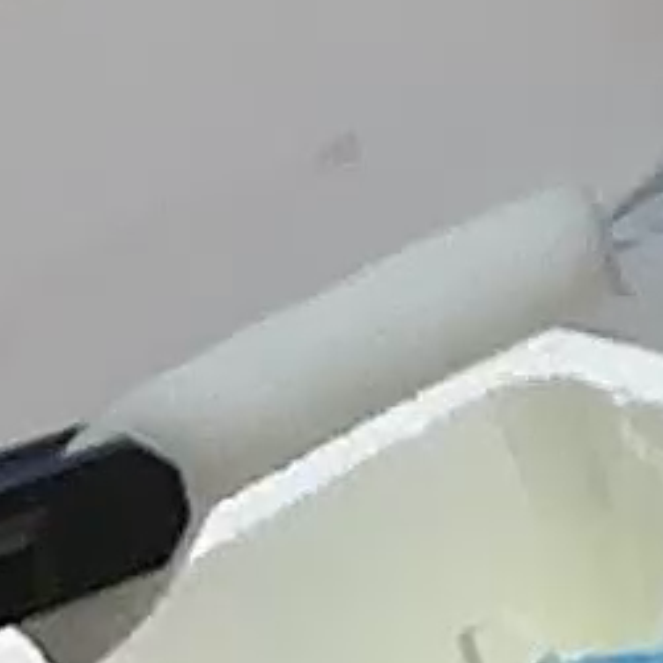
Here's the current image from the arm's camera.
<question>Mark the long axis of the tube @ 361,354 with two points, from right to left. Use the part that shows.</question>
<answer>615,241 and 111,471</answer>
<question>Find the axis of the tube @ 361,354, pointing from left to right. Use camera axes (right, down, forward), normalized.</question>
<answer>(0.91, -0.40, -0.05)</answer>
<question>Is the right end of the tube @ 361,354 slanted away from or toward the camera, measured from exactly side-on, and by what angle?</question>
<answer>2 degrees toward</answer>
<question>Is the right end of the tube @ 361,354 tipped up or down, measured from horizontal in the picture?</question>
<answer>Up</answer>
